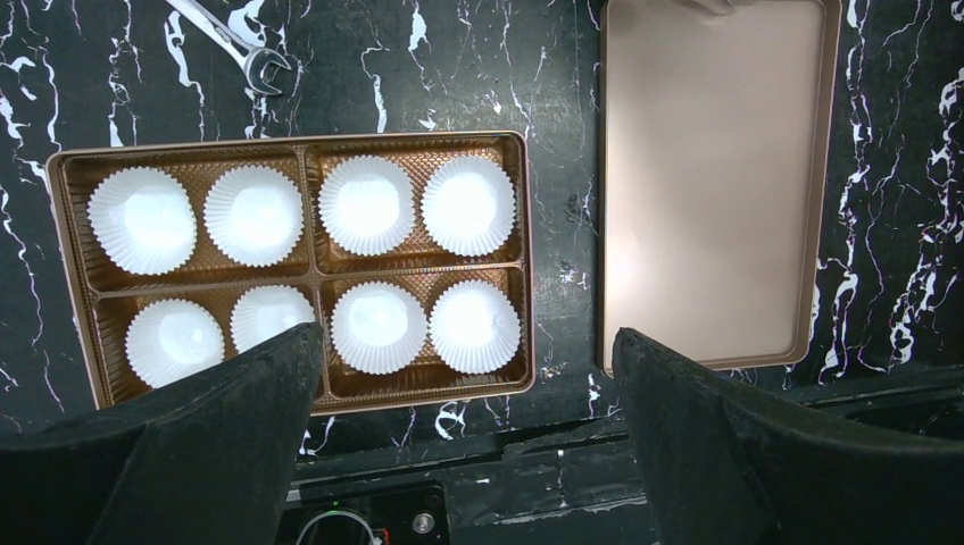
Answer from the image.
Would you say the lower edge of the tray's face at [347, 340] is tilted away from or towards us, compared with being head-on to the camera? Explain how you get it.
Normal (right, down, forward): x=0.13, y=0.17, z=-0.98
Result: away
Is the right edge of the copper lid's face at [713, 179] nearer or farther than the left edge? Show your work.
Normal (right, down, forward): x=0.14, y=0.17, z=-0.97
Result: farther
